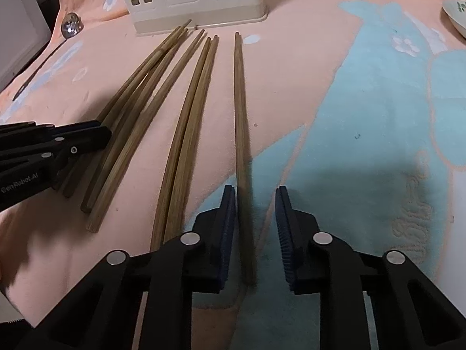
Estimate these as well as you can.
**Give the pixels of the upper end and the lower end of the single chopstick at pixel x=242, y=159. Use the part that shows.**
x=237, y=31 and x=250, y=286

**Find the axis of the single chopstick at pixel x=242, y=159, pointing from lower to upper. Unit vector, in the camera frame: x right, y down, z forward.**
[-0.02, -0.86, 0.52]

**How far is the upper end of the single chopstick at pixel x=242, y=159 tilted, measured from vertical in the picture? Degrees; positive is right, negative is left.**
-3

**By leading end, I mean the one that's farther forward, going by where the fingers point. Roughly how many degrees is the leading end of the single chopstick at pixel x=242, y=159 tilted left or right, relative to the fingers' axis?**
Left by 4°

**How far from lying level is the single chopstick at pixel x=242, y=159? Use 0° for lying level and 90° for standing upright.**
0°

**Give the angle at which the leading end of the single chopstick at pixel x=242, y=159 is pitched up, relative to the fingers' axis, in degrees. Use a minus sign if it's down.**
34

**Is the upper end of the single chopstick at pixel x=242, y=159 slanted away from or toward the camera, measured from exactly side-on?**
Away

